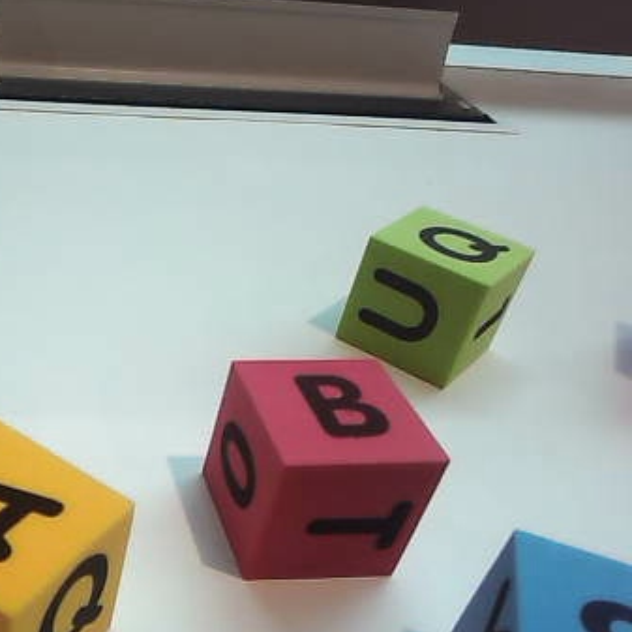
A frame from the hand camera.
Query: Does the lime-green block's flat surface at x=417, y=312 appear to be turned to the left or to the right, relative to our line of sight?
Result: Left
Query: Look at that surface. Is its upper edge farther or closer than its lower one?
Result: Closer
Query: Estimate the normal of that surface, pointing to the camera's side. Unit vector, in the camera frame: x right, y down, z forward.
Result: [-0.49, 0.31, -0.82]
